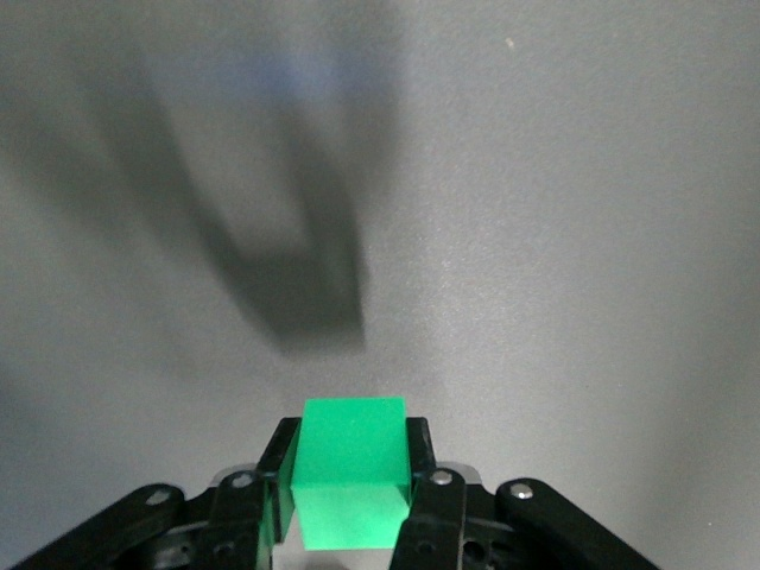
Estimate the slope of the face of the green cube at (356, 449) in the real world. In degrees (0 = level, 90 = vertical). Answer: 90 deg.
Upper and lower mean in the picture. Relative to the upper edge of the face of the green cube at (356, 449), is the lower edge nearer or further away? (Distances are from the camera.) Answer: Nearer.
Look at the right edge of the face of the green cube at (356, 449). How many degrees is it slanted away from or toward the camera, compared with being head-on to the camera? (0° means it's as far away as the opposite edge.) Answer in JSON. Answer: {"direction": "toward", "degrees": 2}
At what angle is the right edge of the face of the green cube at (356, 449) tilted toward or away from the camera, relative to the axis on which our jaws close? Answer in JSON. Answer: {"direction": "away", "degrees": 2}
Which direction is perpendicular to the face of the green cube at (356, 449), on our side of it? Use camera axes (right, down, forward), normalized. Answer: (0.01, -0.84, -0.54)
